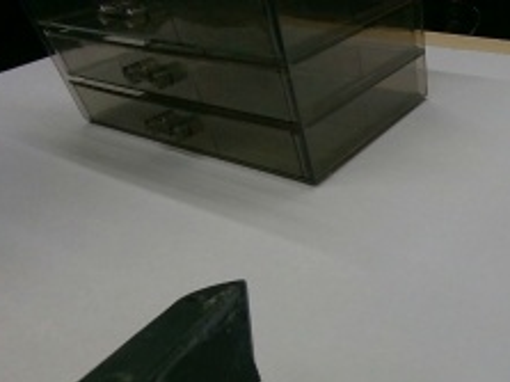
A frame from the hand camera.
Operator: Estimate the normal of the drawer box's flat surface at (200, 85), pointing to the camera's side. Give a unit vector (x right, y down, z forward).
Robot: [-0.70, 0.49, -0.52]
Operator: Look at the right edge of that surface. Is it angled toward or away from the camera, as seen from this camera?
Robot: Toward.
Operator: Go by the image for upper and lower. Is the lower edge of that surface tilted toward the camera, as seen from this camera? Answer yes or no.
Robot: No.
